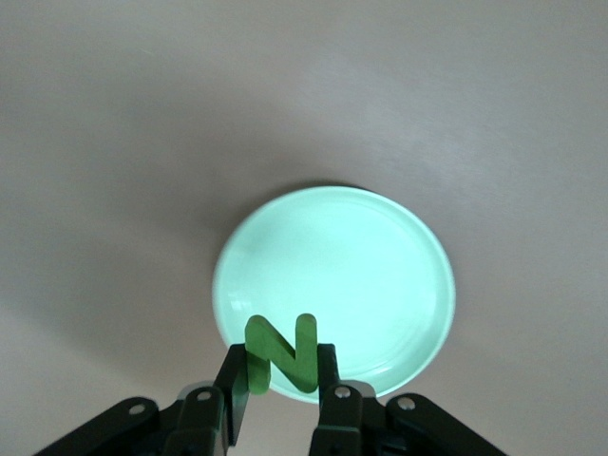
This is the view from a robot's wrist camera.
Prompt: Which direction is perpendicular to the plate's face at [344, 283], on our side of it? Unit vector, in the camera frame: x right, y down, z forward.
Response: x=-0.07, y=0.24, z=-0.97

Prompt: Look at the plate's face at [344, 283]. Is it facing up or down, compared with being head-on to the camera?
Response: down

